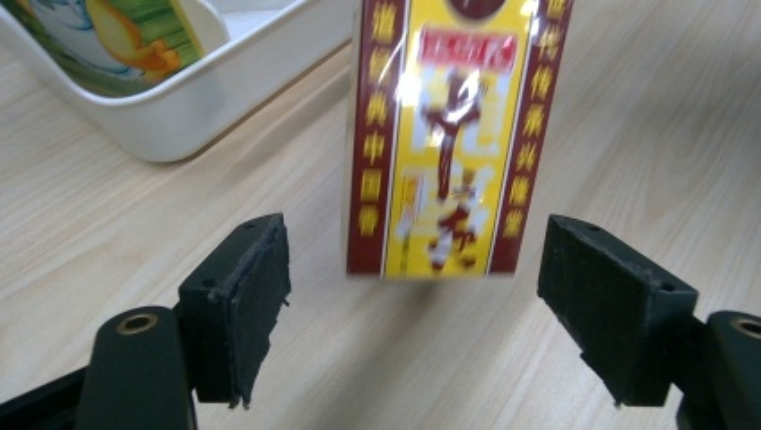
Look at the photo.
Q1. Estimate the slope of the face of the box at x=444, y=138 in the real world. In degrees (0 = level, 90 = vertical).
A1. 45°

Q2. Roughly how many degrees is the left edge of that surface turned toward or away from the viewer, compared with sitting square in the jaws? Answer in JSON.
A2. {"direction": "toward", "degrees": 5}

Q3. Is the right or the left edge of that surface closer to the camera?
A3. the left edge

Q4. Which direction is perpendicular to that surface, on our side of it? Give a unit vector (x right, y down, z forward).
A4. x=0.09, y=0.27, z=-0.96

